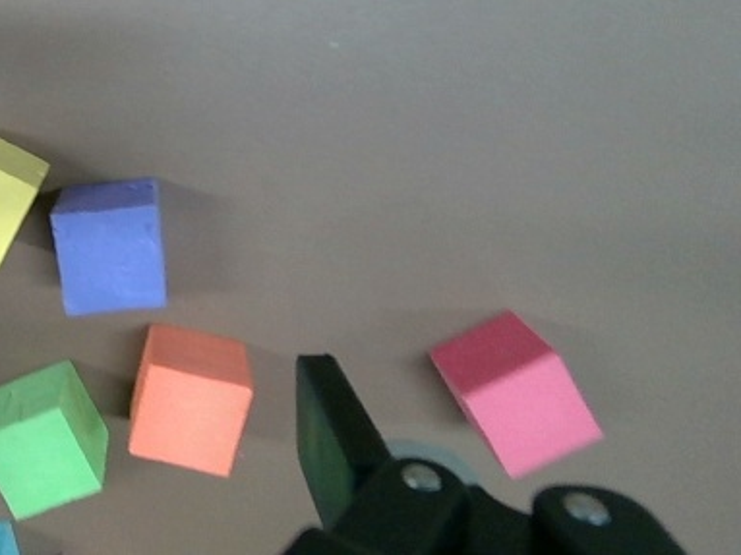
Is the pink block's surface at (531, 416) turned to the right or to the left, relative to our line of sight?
to the right
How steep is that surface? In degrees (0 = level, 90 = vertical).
1°
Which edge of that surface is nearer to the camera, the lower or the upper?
the upper edge
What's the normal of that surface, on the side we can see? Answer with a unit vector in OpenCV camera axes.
[0.22, 0.37, -0.90]
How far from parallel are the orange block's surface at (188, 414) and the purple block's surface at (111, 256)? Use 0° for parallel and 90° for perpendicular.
2°
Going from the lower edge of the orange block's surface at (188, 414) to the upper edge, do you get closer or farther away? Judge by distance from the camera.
closer
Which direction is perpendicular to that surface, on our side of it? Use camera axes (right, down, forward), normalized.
[0.22, 0.36, -0.91]
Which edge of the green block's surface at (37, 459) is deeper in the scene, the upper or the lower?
the lower edge
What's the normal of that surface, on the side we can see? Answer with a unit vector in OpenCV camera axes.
[0.24, 0.37, -0.90]
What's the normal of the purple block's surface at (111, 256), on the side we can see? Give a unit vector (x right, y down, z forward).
[0.24, 0.39, -0.89]
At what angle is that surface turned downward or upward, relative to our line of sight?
downward by 22°
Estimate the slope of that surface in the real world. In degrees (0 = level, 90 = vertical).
1°
